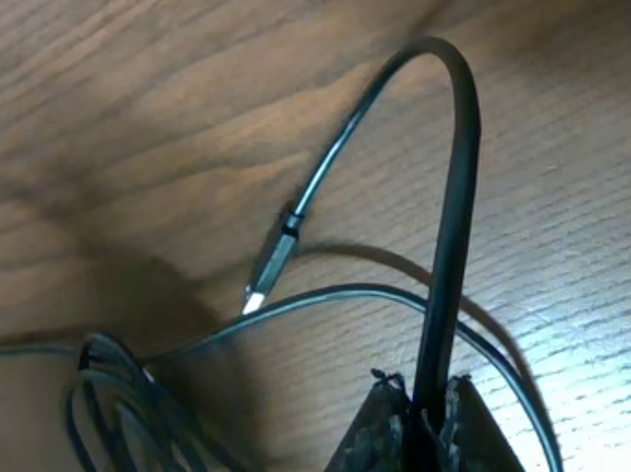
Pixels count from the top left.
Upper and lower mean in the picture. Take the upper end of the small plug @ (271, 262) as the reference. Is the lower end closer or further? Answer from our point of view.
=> Further.
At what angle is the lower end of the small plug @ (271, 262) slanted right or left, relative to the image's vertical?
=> Left by 26°.
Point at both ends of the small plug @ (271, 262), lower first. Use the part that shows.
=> (246, 315) and (296, 211)
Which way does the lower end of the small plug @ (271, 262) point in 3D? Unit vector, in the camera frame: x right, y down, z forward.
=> x=-0.40, y=0.82, z=0.41
